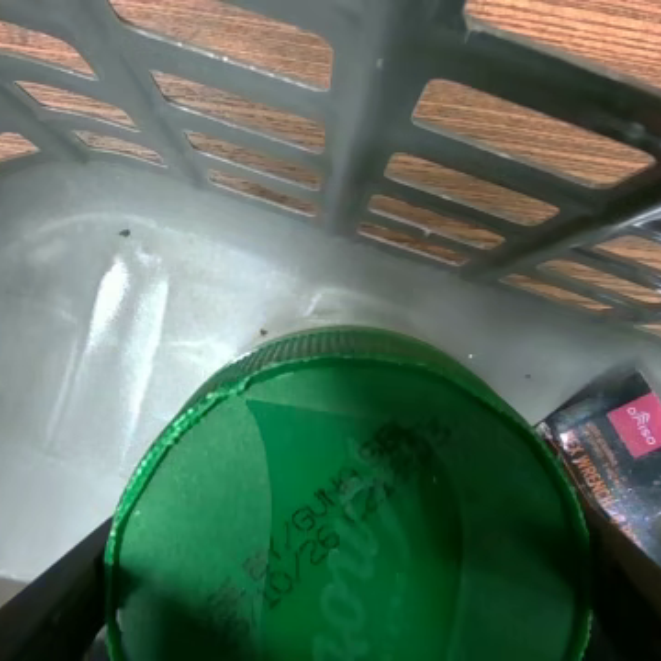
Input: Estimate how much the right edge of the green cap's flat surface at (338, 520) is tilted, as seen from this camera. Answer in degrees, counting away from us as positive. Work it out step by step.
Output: Normal (right, down, forward): (-0.01, 0.01, -1.00)
Result: 0
